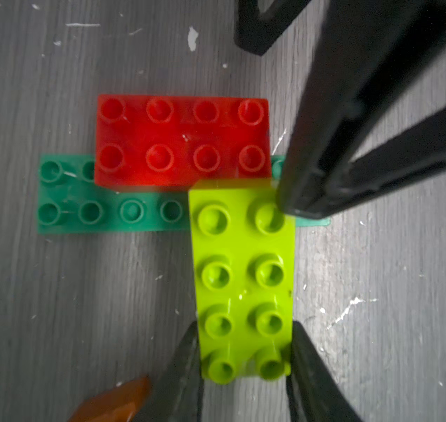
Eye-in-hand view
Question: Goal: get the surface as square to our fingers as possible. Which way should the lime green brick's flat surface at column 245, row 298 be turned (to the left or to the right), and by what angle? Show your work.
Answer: Normal (right, down, forward): x=-0.06, y=0.14, z=-0.99
Fingers: x=0.07, y=-0.48, z=0.87
Result: Turn it 1° to the left.

